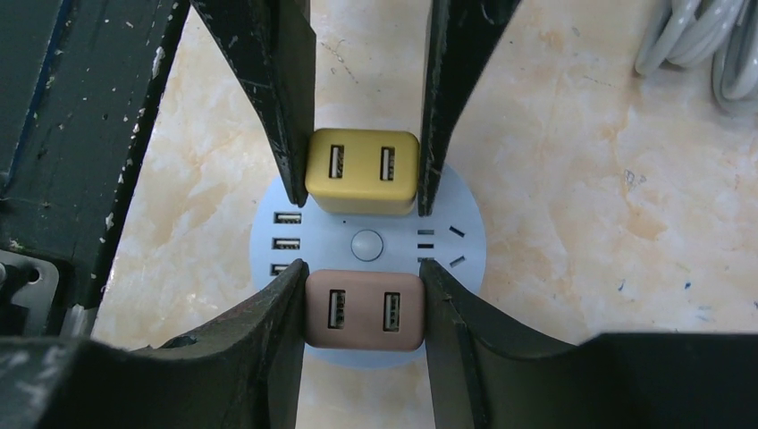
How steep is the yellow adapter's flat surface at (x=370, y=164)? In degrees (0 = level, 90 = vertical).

3°.

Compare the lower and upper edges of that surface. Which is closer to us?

Lower.

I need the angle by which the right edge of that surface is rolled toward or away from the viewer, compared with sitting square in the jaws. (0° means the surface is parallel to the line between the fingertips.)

Toward by 2°.

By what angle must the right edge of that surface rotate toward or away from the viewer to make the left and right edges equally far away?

Turn it away from the viewer by 2°.

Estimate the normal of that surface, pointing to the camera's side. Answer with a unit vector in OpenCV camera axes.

[-0.02, -0.13, -0.99]

